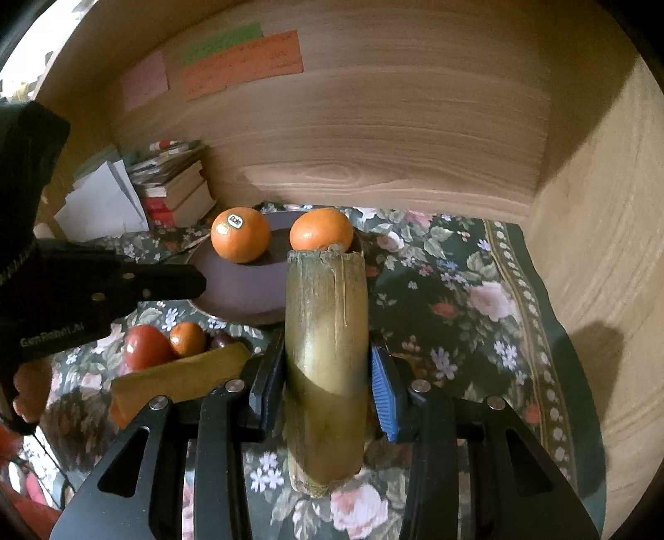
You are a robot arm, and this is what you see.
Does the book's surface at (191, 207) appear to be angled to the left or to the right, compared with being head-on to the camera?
Right.

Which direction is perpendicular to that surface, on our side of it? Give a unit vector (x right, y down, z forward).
(0.96, 0.05, -0.26)

